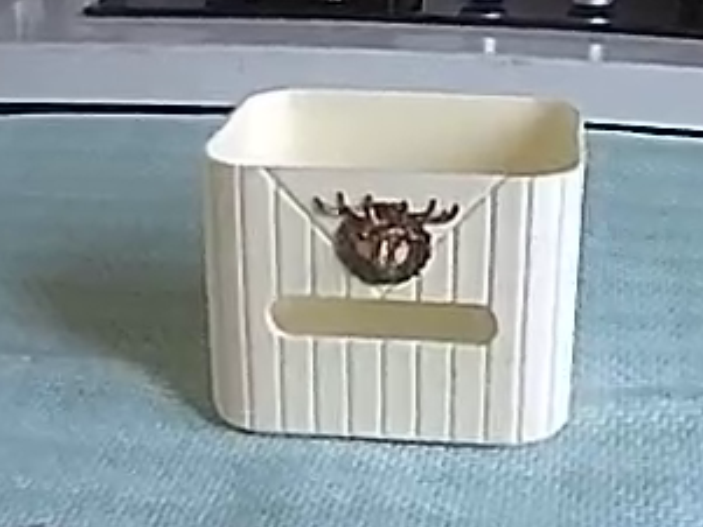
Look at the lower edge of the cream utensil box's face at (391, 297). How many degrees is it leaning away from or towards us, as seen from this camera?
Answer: away from us by 24 degrees
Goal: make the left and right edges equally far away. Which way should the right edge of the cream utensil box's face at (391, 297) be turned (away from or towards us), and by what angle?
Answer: turn it away from us by 7 degrees
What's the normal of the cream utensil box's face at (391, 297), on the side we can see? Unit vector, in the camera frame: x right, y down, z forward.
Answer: (-0.14, 0.38, -0.92)
